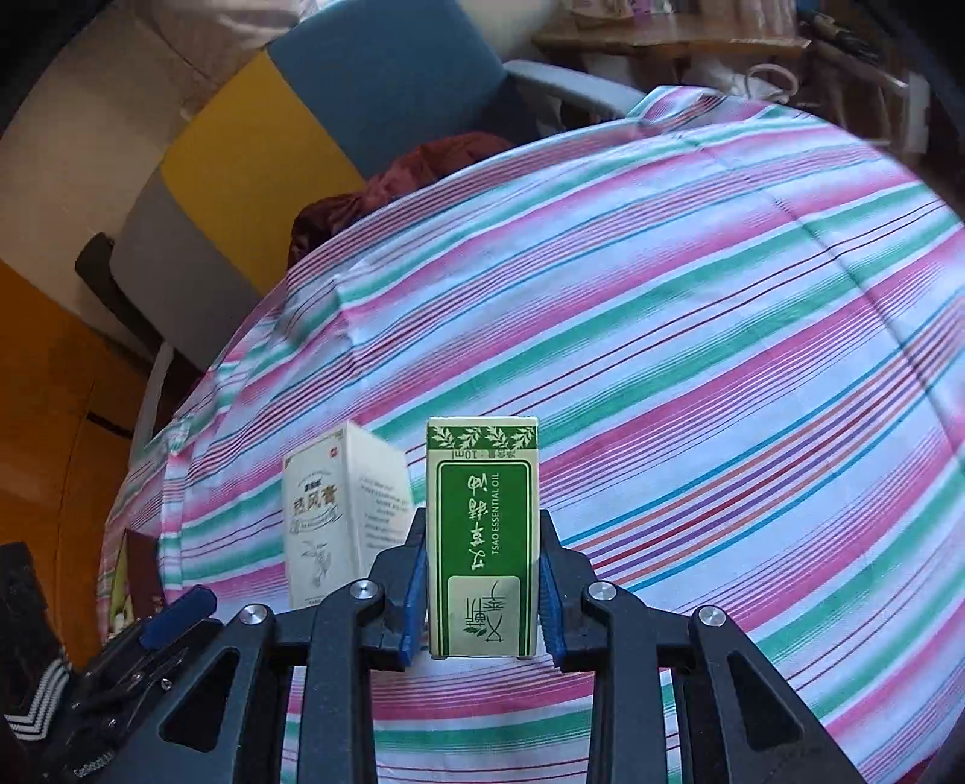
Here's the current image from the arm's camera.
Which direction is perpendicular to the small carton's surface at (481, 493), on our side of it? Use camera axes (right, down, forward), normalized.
(0.01, -0.43, -0.90)
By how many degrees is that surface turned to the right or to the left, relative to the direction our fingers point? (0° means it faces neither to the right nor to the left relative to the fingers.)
0 deg
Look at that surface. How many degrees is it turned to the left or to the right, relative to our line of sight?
0 deg
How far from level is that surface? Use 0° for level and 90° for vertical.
24 deg
